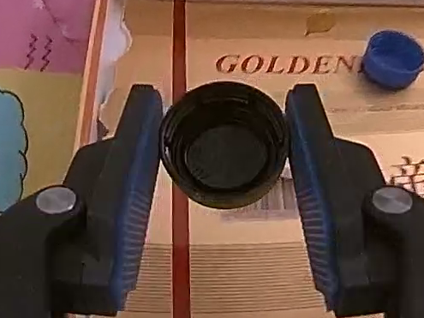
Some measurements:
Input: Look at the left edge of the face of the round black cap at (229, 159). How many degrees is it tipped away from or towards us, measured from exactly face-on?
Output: 5 degrees towards.
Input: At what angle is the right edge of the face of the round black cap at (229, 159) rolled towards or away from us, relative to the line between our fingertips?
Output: 3 degrees away.
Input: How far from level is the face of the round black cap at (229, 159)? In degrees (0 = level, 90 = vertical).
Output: 30 degrees.
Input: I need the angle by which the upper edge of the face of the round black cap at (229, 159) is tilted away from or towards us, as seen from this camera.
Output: 2 degrees towards.
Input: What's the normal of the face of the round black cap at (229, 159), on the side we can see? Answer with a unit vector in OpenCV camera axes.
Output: (0.05, 0.04, -1.00)
